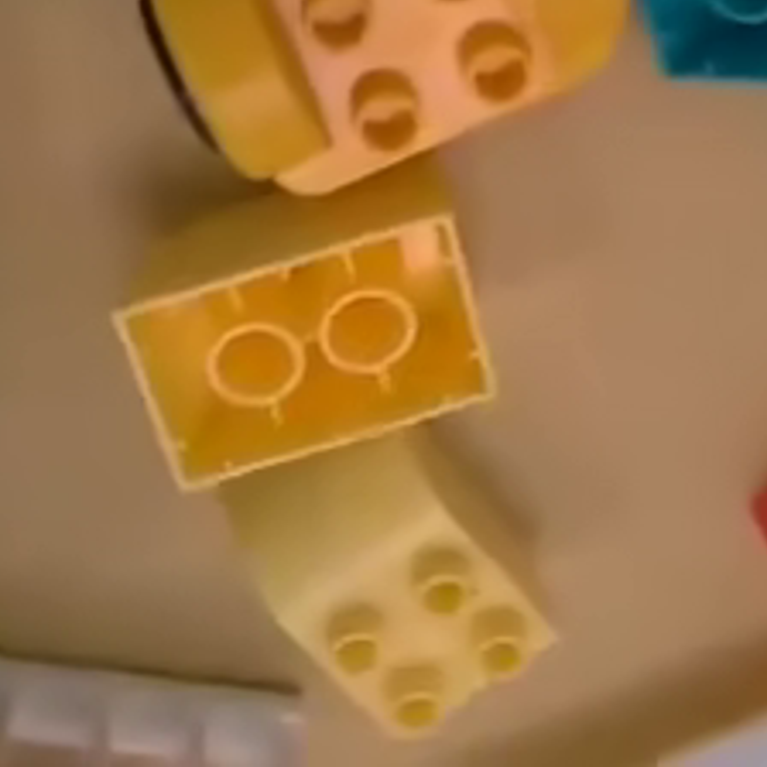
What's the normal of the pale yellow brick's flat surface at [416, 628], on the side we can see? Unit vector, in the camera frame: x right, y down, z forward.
(0.16, 0.56, -0.81)
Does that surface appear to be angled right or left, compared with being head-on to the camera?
right
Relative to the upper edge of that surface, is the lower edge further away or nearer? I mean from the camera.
further away
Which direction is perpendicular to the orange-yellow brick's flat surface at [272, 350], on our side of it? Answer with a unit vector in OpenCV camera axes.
(0.12, 0.55, -0.82)
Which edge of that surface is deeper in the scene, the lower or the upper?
the lower edge
